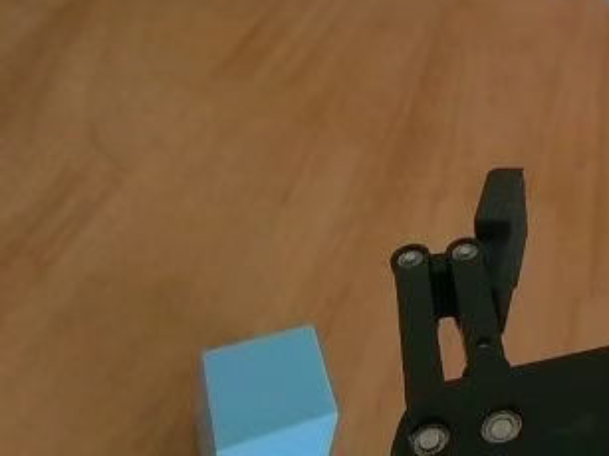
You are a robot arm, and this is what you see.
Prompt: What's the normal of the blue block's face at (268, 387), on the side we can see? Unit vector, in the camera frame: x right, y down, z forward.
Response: x=0.08, y=-0.66, z=-0.74

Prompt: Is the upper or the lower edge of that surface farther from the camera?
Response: upper

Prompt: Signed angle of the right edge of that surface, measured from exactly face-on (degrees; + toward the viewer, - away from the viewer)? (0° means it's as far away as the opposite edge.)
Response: -3

